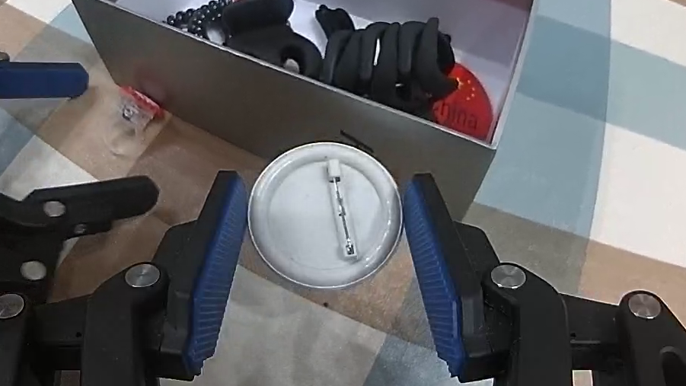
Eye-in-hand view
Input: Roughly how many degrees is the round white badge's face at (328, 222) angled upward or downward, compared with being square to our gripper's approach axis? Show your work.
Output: Normal (right, down, forward): (0.09, -0.24, -0.97)
Fingers: (-0.03, -0.51, 0.86)
Result: Up by 44°.
